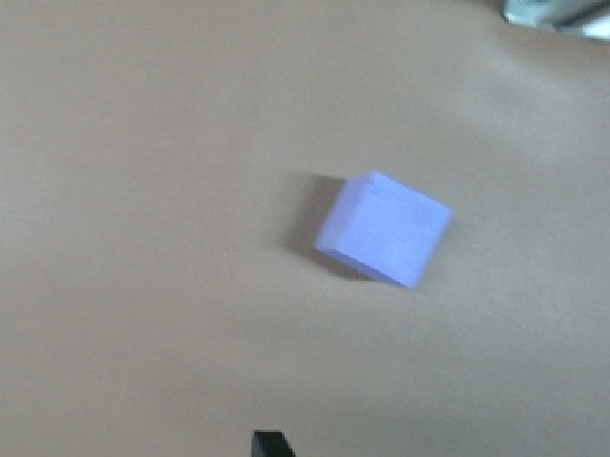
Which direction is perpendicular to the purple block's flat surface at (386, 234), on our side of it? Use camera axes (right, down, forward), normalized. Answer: x=0.25, y=-0.03, z=-0.97
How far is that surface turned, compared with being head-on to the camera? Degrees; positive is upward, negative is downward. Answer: 2
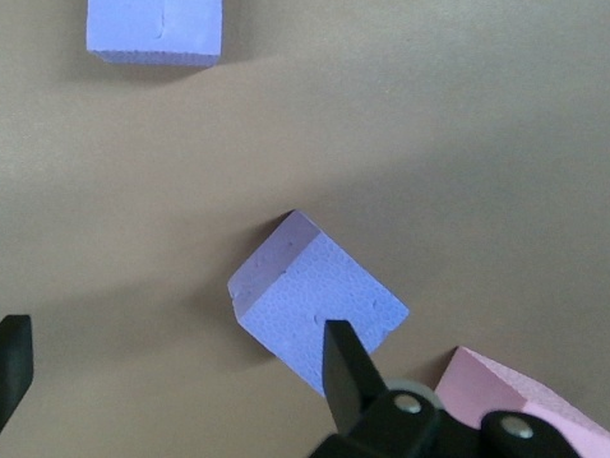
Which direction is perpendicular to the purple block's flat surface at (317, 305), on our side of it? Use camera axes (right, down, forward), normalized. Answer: x=0.24, y=0.21, z=-0.95
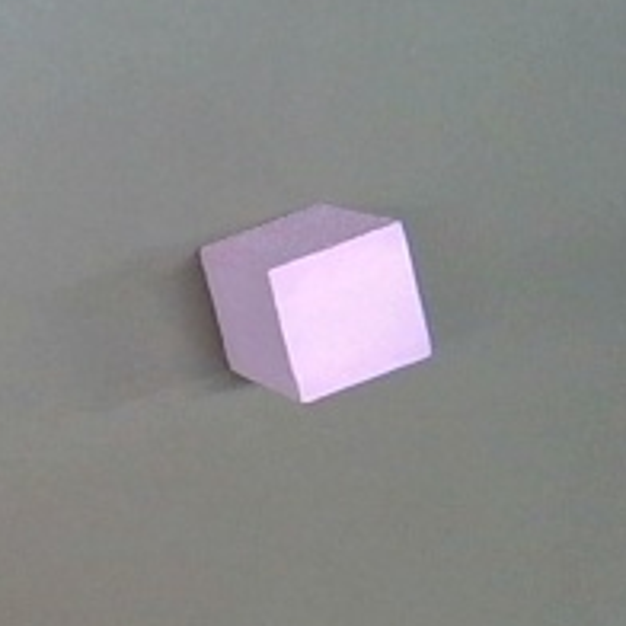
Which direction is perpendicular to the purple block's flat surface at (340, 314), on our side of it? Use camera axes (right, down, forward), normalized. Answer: x=0.50, y=0.18, z=-0.85
